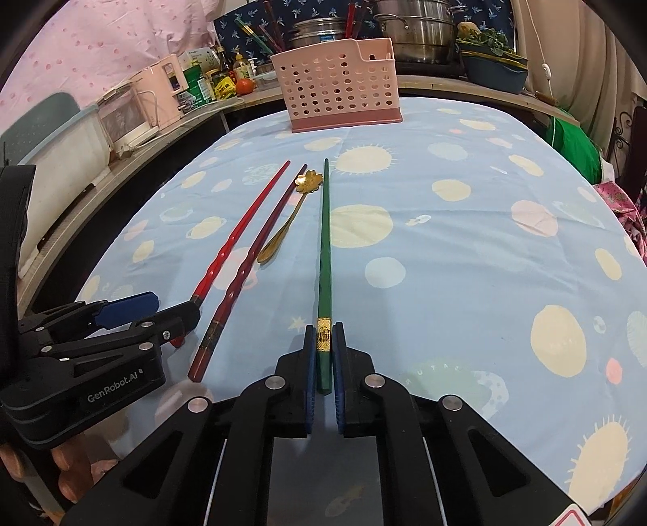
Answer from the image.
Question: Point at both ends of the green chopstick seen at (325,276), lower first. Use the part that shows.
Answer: (323,394) and (326,158)

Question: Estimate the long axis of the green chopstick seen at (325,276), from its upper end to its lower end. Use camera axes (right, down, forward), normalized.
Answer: (-0.02, 0.71, -0.70)

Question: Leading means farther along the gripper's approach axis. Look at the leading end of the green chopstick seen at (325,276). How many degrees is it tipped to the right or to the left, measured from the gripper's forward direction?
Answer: 1° to the right

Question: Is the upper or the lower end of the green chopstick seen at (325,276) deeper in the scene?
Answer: the upper end

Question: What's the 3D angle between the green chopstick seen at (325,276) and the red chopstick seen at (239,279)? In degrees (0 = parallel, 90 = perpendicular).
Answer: 13°

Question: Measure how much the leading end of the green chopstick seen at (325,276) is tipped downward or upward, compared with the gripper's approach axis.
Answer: 33° upward

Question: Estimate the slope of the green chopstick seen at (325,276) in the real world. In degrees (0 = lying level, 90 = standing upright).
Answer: 2°

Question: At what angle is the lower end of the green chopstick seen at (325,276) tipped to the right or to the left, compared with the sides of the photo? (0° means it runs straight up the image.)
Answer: 1° to the left

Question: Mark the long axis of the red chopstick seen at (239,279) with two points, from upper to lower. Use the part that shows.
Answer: (295,181) and (193,381)

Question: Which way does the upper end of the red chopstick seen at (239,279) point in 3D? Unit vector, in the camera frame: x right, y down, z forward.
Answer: (0.23, -0.75, 0.63)

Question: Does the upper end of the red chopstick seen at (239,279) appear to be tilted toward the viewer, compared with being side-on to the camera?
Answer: no

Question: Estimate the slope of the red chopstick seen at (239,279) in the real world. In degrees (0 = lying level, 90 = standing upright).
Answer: 0°

